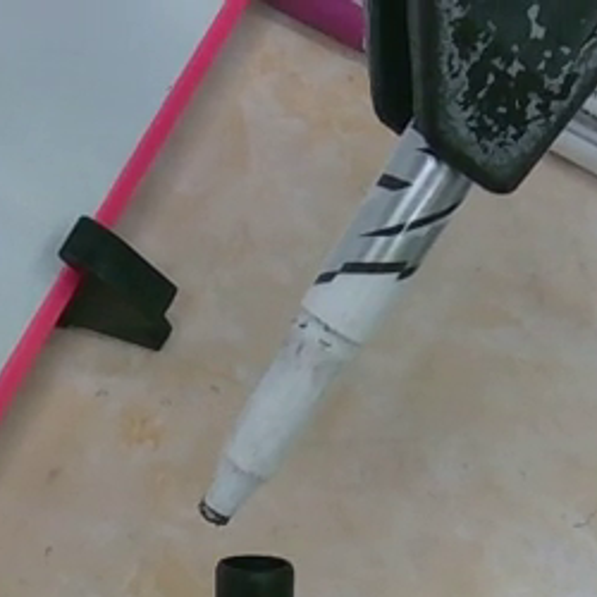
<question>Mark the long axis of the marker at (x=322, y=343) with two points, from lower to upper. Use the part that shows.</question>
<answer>(x=205, y=519) and (x=450, y=153)</answer>
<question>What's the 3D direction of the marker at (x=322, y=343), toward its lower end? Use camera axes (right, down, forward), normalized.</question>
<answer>x=-0.54, y=0.82, z=0.20</answer>
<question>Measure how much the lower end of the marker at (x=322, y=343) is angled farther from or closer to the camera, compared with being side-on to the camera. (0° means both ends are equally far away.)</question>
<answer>14° farther</answer>
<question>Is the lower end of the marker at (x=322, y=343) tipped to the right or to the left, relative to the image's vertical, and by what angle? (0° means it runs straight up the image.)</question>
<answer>34° left</answer>
